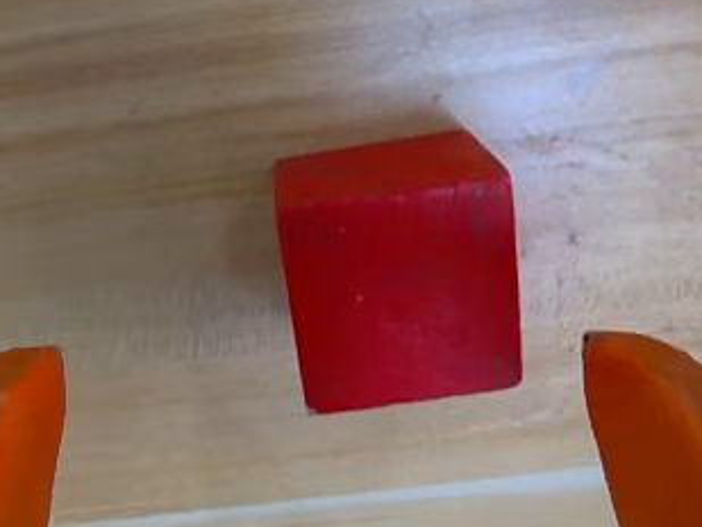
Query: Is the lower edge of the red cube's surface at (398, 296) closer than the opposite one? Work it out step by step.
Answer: Normal (right, down, forward): [0.08, 0.32, -0.94]
Result: No.
